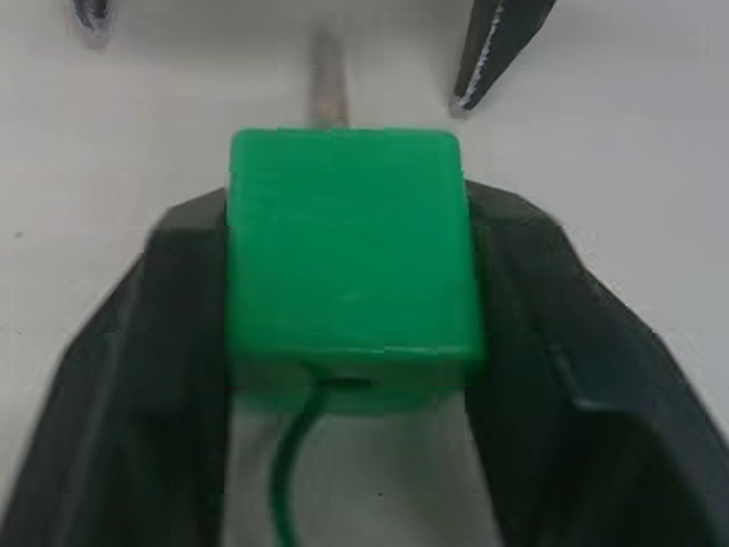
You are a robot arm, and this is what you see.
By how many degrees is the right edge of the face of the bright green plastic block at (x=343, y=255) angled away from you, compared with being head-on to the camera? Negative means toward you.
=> 3
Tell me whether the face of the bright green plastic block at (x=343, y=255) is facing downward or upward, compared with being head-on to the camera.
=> up
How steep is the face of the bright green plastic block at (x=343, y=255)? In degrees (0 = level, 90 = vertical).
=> 6°
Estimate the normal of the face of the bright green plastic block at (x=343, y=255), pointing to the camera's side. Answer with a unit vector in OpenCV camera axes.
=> (0.07, -0.32, -0.95)
